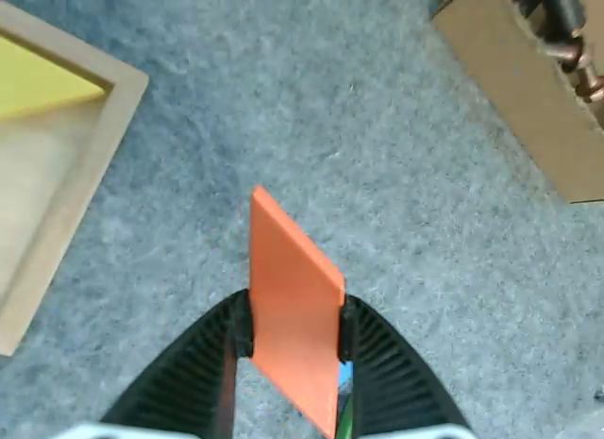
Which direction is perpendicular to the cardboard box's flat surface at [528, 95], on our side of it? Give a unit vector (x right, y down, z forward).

(-0.65, 0.71, -0.28)

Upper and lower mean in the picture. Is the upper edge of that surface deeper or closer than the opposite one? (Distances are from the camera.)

Closer

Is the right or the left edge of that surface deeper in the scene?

The left edge

